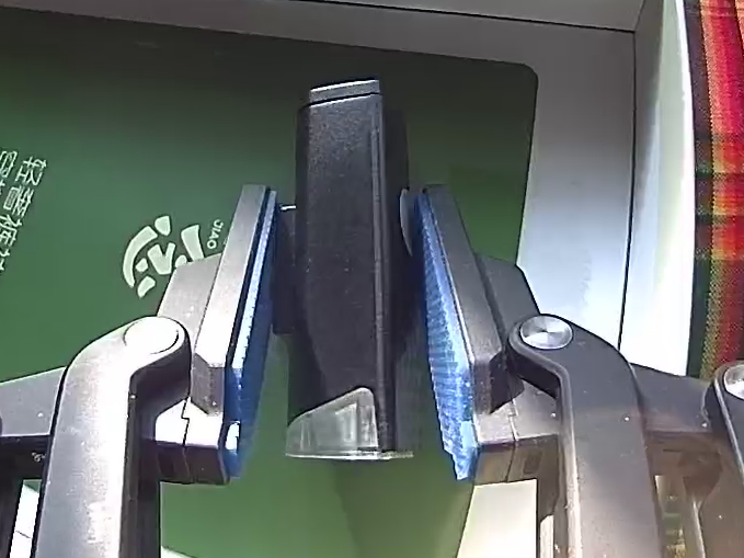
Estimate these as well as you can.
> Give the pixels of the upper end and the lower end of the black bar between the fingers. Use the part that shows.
(x=356, y=78) and (x=350, y=461)
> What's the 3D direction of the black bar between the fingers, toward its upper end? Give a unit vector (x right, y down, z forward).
(0.00, -0.96, 0.29)
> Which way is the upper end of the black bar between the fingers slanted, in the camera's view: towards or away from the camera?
Away.
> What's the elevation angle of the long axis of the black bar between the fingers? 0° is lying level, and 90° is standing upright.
1°.
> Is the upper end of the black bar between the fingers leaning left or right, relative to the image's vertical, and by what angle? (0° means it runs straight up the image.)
1° right.
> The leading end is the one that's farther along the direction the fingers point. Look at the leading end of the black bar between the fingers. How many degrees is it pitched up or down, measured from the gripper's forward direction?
38° up.
